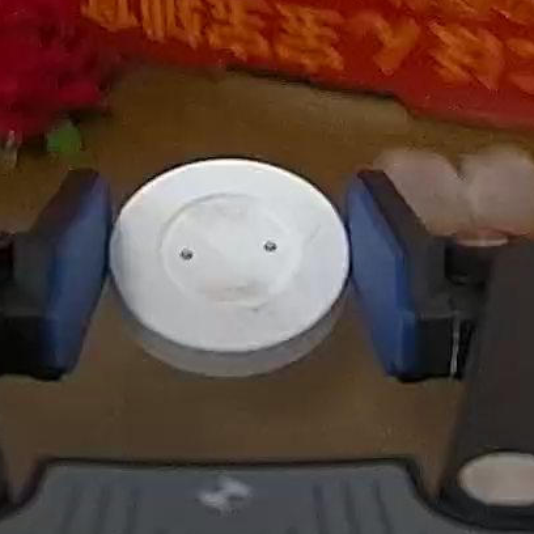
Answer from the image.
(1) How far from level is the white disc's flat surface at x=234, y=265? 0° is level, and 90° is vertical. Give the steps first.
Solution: Normal (right, down, forward): [0.01, -0.49, -0.87]
Up: [0.00, -0.68, -0.73]
Result: 14°
